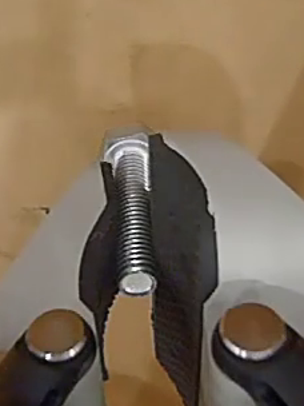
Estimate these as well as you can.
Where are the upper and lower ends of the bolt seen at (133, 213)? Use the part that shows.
(128, 132) and (138, 295)
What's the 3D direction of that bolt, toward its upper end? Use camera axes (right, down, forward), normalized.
[-0.06, -0.99, 0.14]
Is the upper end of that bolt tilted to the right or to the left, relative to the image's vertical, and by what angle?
left by 3°
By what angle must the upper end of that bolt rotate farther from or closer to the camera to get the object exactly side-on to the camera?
turn it closer to the camera by 7°
